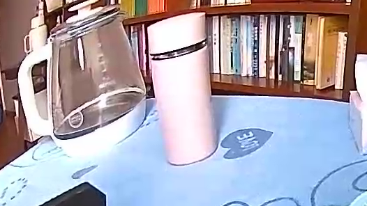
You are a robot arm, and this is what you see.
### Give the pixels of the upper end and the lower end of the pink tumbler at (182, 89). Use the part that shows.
(178, 15) and (191, 163)

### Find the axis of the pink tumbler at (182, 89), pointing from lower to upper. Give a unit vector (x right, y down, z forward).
x=-0.17, y=-0.94, z=-0.28

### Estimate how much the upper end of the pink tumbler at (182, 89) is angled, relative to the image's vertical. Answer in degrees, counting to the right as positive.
-5

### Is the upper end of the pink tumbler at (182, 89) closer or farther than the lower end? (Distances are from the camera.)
Closer

